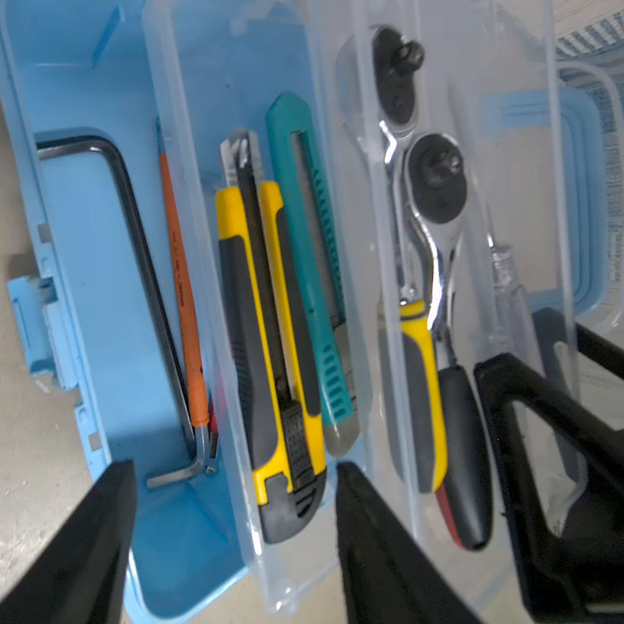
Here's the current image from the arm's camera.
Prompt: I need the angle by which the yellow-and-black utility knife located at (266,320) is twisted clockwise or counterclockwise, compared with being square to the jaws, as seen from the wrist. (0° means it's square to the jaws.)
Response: Counterclockwise by 10 deg

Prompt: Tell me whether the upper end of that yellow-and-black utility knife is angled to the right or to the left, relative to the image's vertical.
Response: To the left

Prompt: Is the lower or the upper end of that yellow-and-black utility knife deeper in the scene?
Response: The lower end

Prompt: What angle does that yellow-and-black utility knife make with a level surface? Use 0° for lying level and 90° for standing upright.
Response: 4 deg

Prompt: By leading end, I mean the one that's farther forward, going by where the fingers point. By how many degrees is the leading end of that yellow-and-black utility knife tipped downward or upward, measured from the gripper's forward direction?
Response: Upward by 65 deg

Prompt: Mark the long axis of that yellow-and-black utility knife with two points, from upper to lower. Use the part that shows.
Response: (239,129) and (297,540)

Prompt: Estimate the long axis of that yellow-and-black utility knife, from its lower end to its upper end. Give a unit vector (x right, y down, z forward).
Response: [-0.13, -0.98, -0.17]

